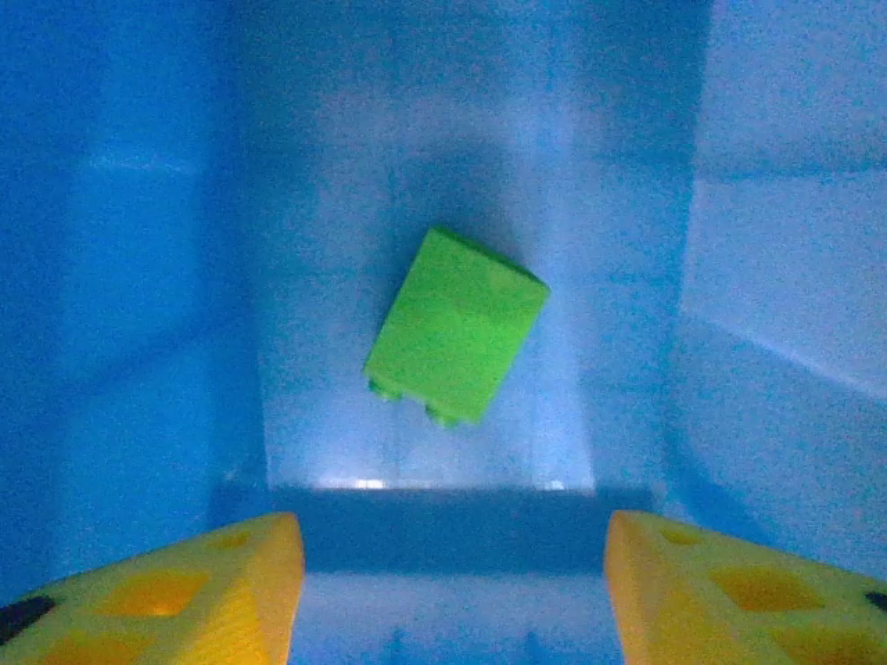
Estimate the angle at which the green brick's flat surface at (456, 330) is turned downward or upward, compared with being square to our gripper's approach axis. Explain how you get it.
Normal (right, down, forward): x=-0.01, y=0.19, z=-0.98
Fingers: x=0.01, y=-0.43, z=0.90
Result: 15 degrees up

